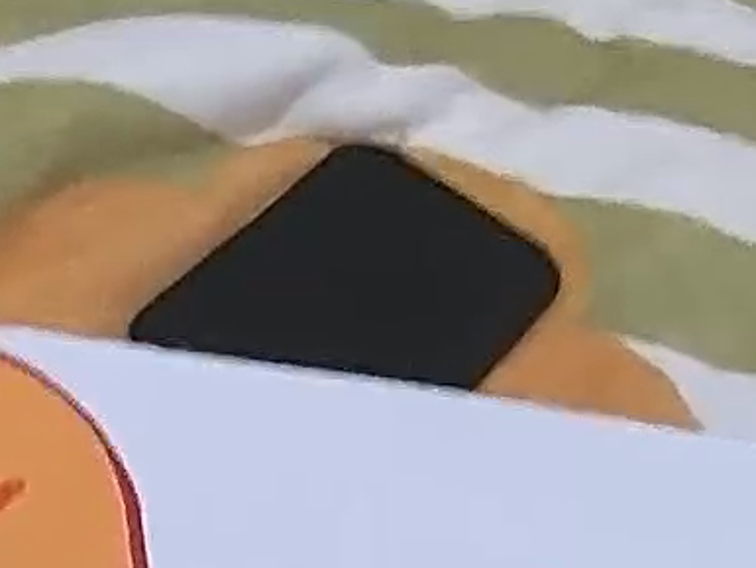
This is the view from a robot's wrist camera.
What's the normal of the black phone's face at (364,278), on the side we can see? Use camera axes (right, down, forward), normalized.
[0.26, -0.61, -0.75]
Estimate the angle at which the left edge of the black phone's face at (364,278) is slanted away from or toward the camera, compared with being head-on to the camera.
toward the camera by 18 degrees
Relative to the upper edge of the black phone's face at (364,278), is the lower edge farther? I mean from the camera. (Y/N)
N
